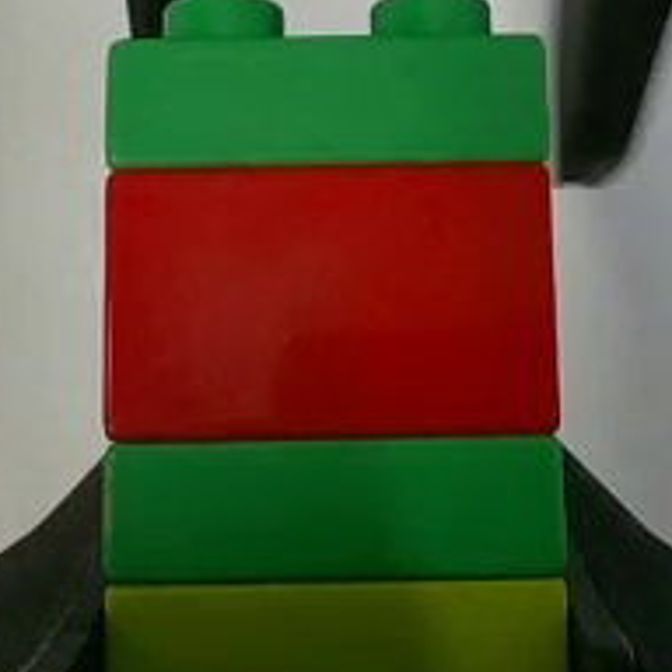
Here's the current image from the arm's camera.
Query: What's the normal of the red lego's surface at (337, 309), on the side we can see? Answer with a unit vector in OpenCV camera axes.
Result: x=-0.01, y=-0.10, z=-1.00
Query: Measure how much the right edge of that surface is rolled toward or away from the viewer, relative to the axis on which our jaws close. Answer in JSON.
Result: {"direction": "none", "degrees": 0}
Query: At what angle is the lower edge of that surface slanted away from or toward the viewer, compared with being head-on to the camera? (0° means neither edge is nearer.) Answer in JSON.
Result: {"direction": "toward", "degrees": 7}
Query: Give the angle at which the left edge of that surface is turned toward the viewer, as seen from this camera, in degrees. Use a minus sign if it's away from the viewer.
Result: -1
